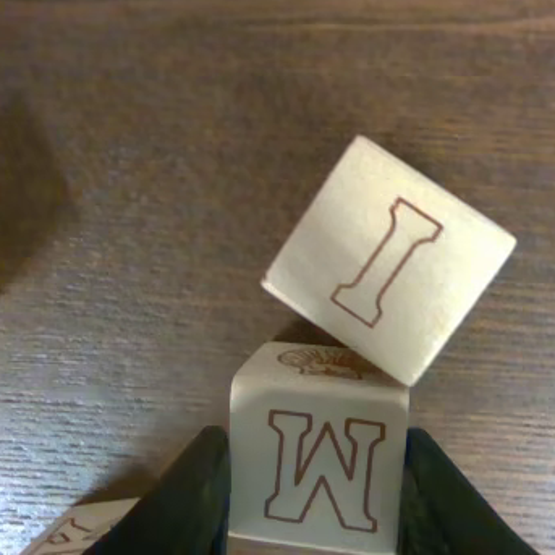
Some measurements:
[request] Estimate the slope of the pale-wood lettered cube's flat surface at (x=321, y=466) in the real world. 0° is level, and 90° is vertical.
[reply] 3 degrees.
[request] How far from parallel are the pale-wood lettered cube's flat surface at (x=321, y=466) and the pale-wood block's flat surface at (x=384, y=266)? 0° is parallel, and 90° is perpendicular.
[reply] 3 degrees.
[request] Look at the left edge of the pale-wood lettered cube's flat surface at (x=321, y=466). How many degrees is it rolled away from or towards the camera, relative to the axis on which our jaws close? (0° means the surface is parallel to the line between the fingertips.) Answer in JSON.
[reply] {"direction": "away", "degrees": 7}
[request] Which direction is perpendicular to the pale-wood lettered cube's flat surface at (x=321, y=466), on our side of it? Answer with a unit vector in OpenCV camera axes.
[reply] [-0.18, 0.05, -0.98]
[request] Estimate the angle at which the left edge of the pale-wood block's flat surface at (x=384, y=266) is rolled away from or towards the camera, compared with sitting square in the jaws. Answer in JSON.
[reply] {"direction": "away", "degrees": 8}
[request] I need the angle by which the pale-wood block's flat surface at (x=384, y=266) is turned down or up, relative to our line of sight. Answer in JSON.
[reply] {"direction": "down", "degrees": 5}
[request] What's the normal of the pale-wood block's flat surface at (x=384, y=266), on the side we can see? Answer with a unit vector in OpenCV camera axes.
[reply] [-0.20, 0.11, -0.97]
